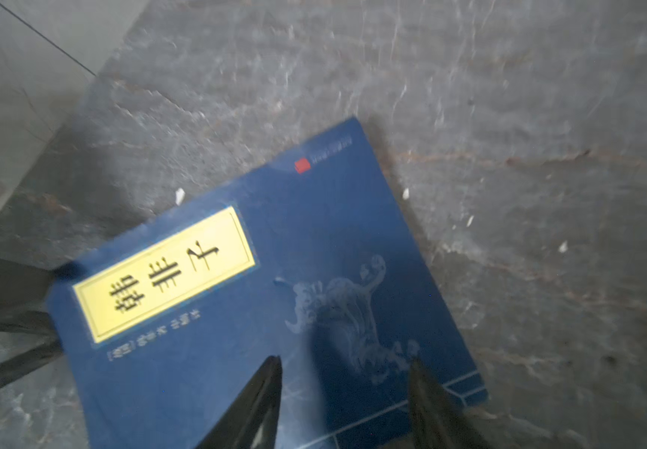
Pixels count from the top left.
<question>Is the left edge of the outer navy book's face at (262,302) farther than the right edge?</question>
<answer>yes</answer>
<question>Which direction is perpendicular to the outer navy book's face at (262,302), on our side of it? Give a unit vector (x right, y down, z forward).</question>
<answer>x=-0.24, y=-0.20, z=-0.95</answer>
